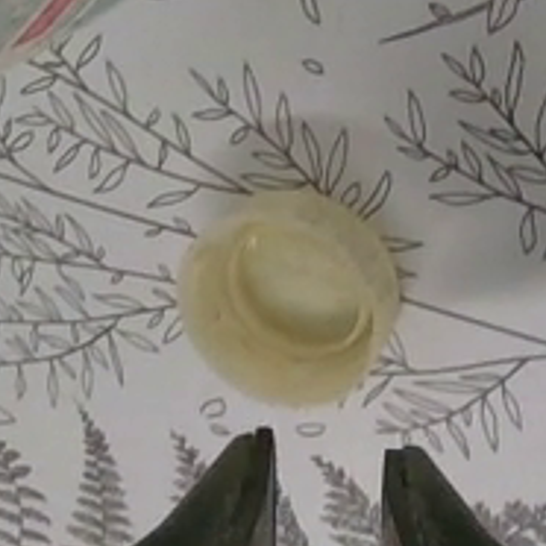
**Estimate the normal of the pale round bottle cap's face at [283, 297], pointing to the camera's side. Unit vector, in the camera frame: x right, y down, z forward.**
[-0.37, 0.44, -0.82]

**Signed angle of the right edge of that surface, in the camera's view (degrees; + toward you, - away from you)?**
24

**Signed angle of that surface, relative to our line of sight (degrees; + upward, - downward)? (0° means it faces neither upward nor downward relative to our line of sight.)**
-29

